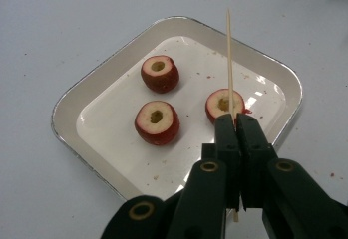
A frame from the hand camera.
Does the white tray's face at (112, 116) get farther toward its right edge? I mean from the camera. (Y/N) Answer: N
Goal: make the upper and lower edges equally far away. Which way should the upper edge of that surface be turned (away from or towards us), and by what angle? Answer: Turn it 31° towards us
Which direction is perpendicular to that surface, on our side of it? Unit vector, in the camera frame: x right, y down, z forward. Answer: x=-0.17, y=-0.47, z=-0.87
